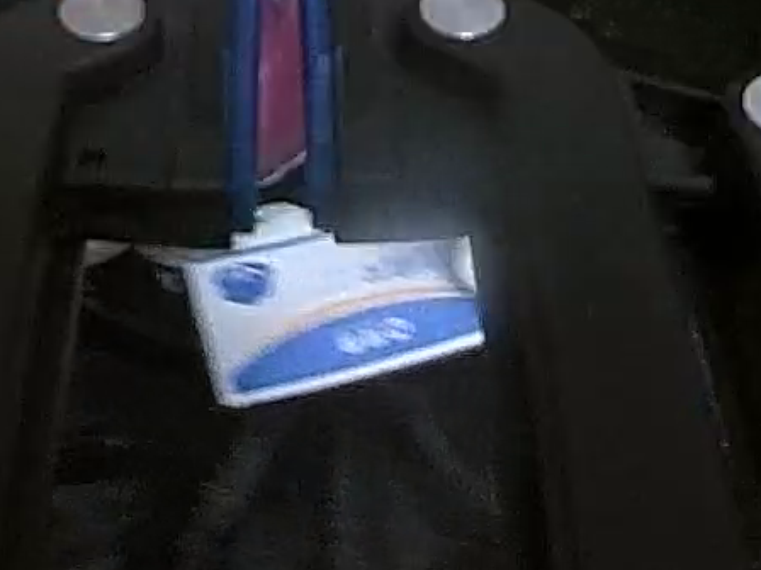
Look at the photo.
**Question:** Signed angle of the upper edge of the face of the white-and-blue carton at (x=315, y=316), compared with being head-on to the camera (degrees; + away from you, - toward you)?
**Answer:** 9

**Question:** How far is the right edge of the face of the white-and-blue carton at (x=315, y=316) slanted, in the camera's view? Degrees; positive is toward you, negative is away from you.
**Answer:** 3

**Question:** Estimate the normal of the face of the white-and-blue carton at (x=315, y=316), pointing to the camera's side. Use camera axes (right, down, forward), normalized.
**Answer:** [0.01, -0.18, -0.98]

